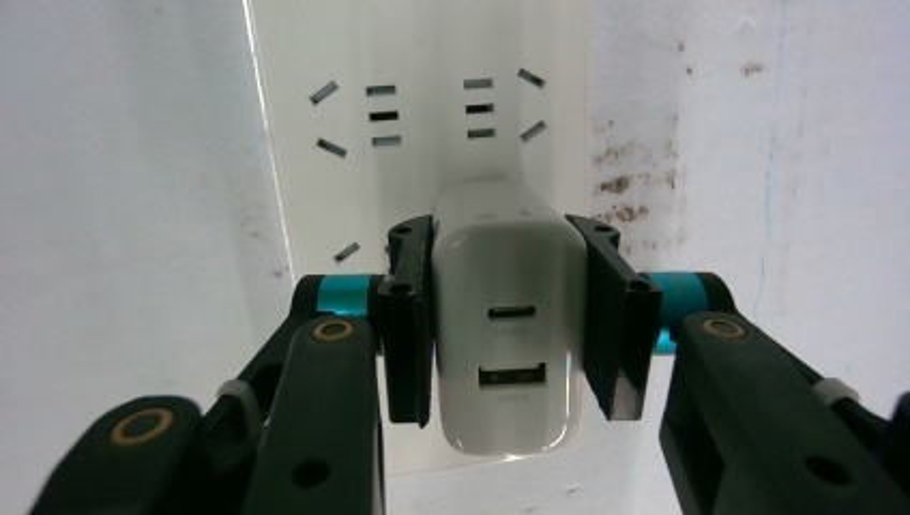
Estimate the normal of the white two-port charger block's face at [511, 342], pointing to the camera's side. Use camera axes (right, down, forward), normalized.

x=0.05, y=0.23, z=-0.97

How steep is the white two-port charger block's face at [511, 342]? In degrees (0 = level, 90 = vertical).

5°.

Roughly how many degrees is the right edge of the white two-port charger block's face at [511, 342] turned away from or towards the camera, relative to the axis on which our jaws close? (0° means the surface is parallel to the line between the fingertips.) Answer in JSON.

{"direction": "away", "degrees": 2}

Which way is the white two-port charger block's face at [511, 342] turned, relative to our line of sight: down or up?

Down.

